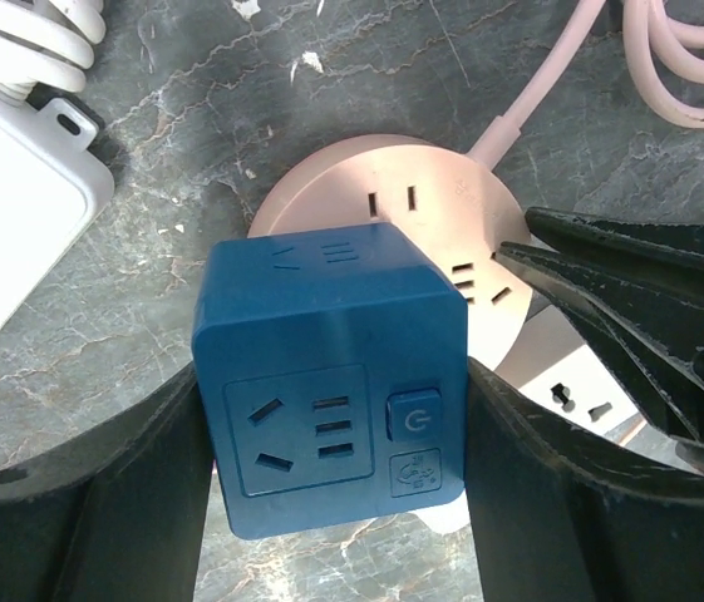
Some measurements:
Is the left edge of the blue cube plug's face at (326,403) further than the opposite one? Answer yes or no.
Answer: No.
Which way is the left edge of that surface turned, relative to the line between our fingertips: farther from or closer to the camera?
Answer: Closer.
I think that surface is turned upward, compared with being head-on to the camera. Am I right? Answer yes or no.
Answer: No.
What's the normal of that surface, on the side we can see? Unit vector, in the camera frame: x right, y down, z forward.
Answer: x=0.17, y=0.37, z=-0.91
